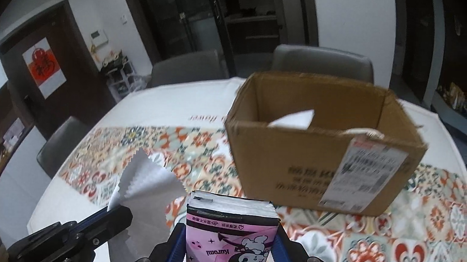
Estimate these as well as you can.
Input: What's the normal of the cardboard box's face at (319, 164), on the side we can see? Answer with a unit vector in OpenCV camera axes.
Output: x=-0.28, y=0.62, z=-0.73
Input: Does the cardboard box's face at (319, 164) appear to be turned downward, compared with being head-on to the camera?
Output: Yes
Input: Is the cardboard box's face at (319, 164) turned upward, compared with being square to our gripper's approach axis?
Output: No
